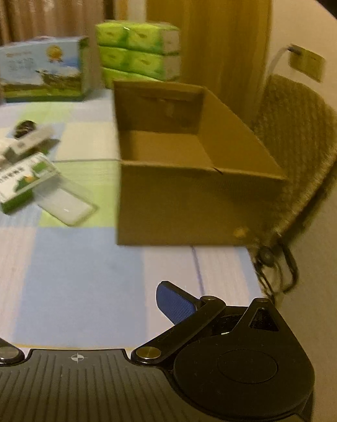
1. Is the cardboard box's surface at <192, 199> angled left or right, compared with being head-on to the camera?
right
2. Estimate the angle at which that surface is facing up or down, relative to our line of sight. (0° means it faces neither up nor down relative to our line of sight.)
down by 44°
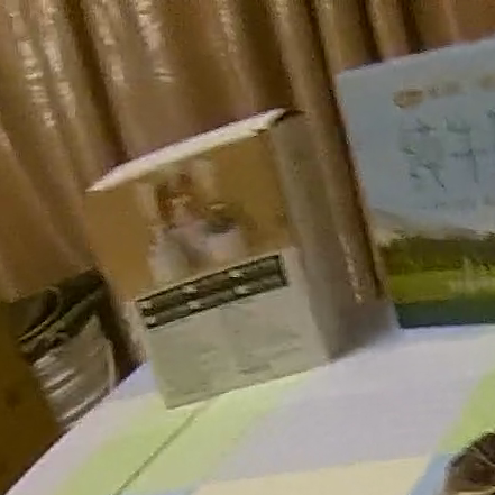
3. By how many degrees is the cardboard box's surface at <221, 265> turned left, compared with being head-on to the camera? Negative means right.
17
